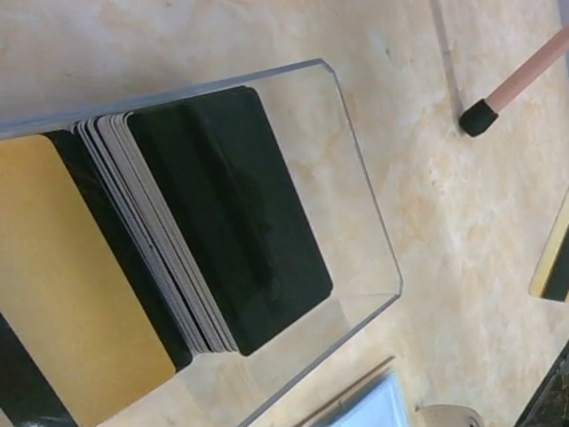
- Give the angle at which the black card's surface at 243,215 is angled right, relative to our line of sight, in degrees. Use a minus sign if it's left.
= 43
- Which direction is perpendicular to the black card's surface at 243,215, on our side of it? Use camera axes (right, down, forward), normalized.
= (0.71, -0.10, -0.69)
